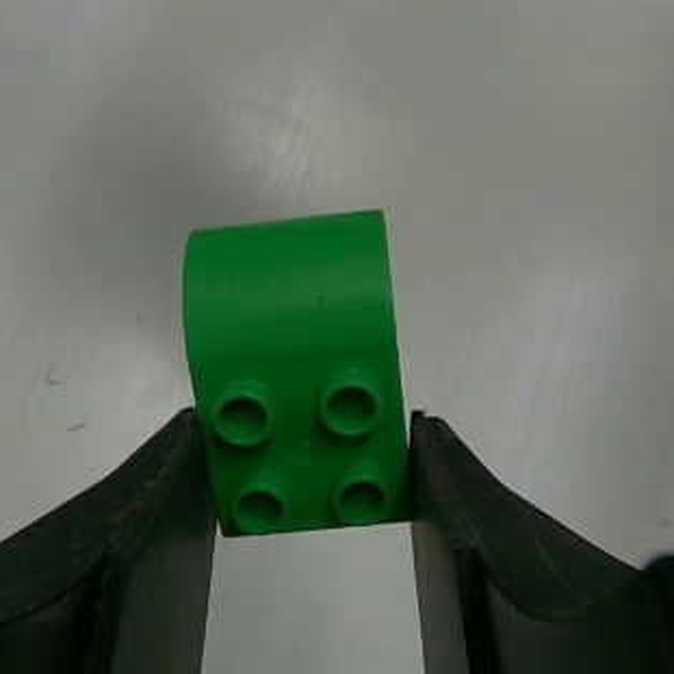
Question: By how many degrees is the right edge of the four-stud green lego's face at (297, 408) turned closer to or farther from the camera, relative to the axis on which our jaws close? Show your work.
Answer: Normal (right, down, forward): (0.03, 0.34, -0.94)
Line between the fingertips: (1.00, -0.01, -0.02)
Result: Farther from the camera by 2 degrees.

